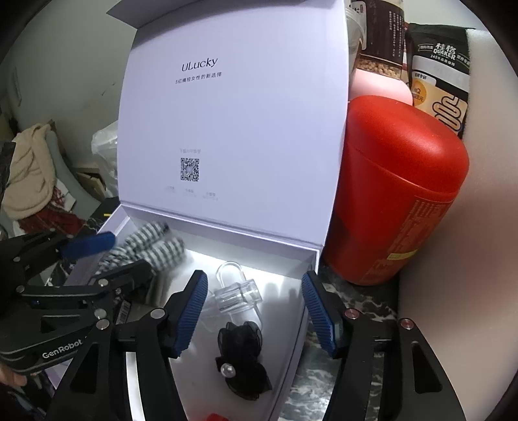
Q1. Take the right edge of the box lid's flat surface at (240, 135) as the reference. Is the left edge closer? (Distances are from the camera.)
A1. No

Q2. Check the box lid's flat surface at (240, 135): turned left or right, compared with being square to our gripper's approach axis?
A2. Left

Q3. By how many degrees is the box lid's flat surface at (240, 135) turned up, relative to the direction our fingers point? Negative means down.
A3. -5

